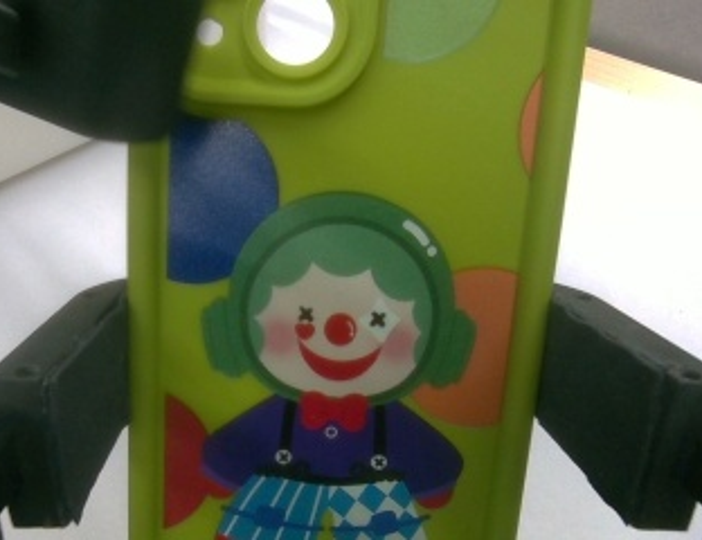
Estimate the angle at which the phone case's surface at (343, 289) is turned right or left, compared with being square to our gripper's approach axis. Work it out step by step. Normal (right, down, forward): (0.10, 0.16, -0.98)
Fingers: (-0.13, -0.31, 0.94)
Result: 2 degrees left
